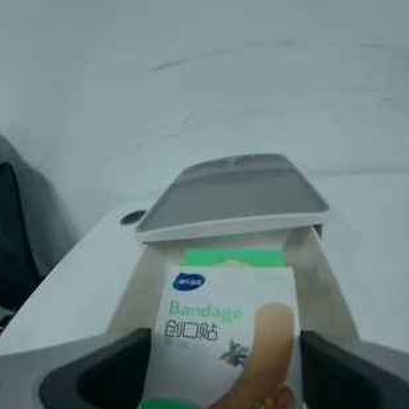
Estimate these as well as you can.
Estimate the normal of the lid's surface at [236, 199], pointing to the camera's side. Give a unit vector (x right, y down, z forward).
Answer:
(-0.21, -0.89, -0.41)
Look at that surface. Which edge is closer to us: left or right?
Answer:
the right edge
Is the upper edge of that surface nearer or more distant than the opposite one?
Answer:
more distant
